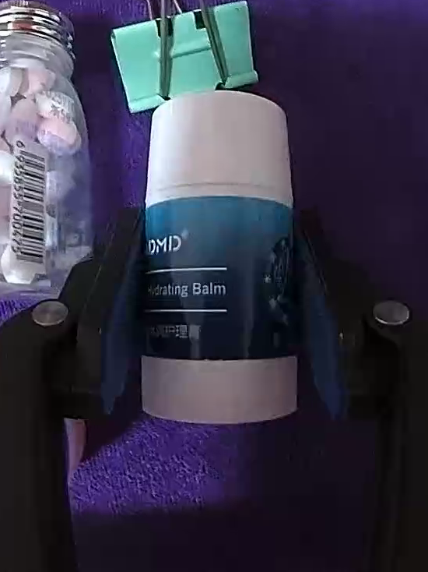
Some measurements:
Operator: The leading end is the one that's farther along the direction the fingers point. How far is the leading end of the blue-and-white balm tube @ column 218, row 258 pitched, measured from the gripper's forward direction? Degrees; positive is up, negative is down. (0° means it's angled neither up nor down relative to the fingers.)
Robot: 49
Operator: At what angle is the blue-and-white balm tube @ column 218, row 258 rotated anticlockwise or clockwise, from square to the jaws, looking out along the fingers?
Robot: 0 degrees
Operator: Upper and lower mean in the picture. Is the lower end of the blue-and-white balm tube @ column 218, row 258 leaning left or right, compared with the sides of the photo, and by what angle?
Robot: 0 degrees
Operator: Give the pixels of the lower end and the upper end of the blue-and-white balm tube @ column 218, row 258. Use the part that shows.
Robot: column 218, row 423 and column 219, row 90
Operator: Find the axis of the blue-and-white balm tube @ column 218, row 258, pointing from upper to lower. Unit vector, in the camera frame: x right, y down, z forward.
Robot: x=-0.01, y=1.00, z=-0.06
